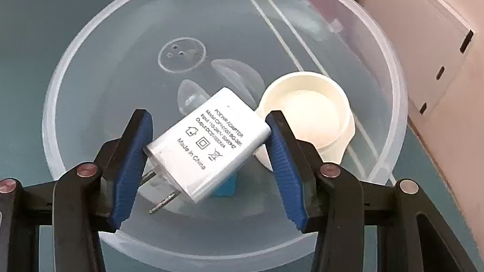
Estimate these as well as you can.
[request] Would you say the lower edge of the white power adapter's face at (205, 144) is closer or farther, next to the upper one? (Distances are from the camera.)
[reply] Closer
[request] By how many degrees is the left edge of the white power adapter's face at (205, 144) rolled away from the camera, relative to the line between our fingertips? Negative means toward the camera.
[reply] -3
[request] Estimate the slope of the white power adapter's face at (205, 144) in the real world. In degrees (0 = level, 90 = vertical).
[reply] 15°
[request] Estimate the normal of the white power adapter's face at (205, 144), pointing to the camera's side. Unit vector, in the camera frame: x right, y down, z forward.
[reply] x=0.16, y=-0.28, z=-0.95
